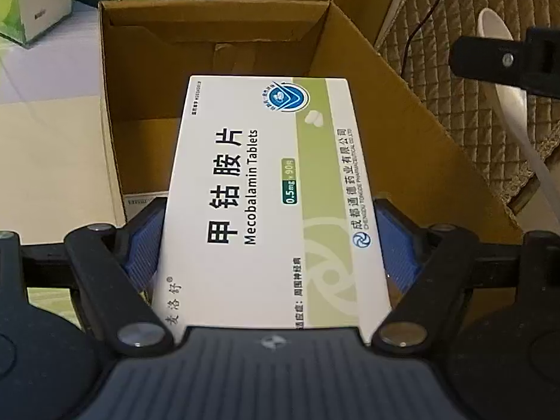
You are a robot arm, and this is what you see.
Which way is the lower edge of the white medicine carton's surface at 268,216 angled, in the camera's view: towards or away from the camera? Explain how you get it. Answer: Normal (right, down, forward): (0.06, -0.56, -0.82)
Result: towards
